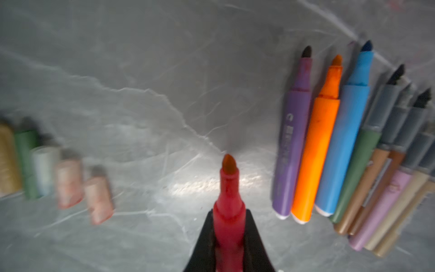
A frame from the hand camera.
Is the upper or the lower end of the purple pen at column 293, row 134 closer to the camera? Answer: Upper.
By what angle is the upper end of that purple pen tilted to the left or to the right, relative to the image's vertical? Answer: 10 deg right.
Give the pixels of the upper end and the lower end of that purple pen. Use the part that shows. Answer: column 308, row 46 and column 278, row 218
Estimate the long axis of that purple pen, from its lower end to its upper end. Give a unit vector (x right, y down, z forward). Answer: (0.03, -0.95, -0.31)
